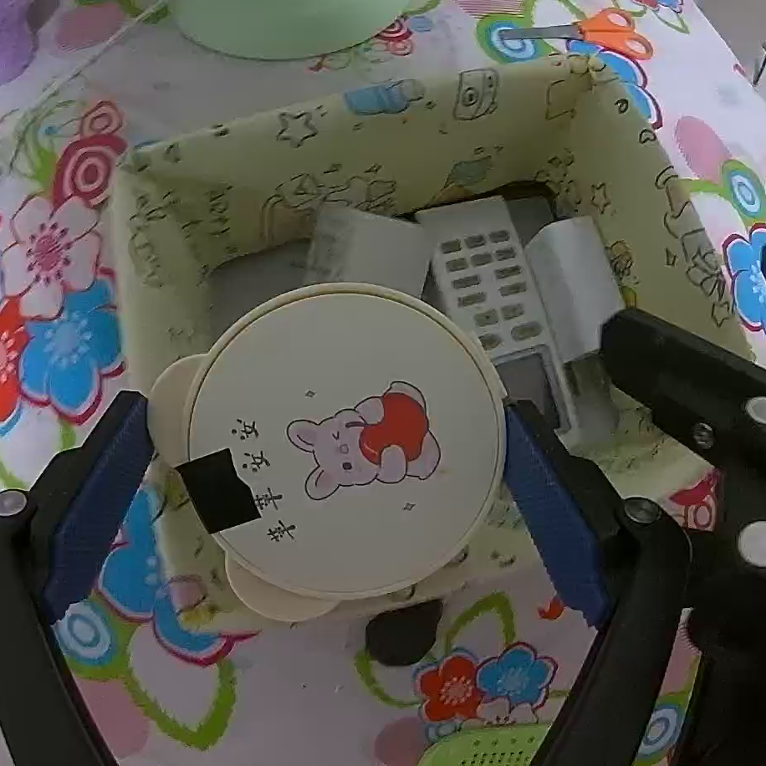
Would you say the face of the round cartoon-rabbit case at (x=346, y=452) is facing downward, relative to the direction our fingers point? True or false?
false

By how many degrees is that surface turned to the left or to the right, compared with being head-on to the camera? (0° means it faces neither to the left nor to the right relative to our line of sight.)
to the right by 2°

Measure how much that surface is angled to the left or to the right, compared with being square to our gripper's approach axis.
to the left by 2°

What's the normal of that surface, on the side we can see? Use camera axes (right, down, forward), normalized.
x=0.10, y=-0.03, z=-0.99

